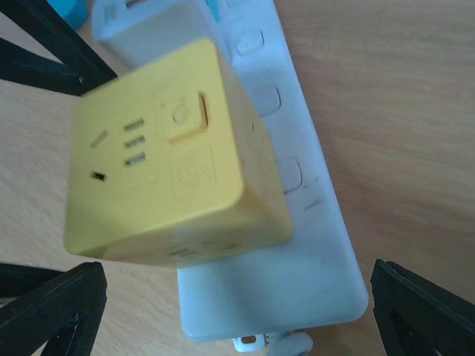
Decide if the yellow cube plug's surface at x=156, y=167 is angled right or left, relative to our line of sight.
left
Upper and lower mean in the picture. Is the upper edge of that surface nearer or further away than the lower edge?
further away
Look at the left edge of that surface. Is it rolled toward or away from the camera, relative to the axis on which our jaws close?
away from the camera
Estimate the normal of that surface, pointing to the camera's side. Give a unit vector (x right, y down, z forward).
(-0.37, -0.30, -0.88)
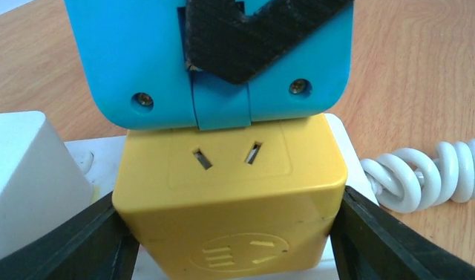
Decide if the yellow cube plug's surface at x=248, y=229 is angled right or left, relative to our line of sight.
right
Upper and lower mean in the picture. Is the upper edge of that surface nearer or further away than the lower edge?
nearer
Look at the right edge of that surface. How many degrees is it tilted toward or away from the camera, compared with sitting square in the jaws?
away from the camera by 5°
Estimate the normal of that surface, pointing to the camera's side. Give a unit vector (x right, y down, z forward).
(0.08, 0.76, -0.65)
